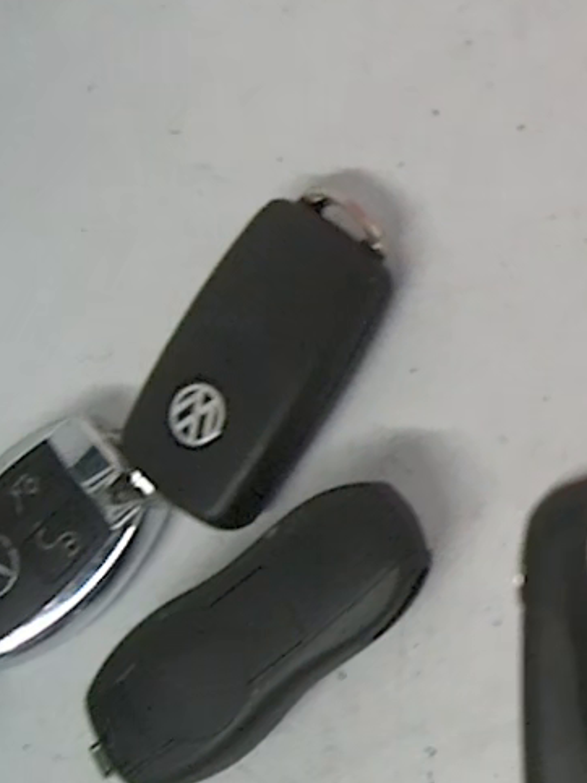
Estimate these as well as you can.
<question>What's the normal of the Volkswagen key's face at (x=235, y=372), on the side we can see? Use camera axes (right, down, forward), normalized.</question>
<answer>[-0.53, -0.22, -0.82]</answer>
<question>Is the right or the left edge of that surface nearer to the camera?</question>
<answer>Right</answer>
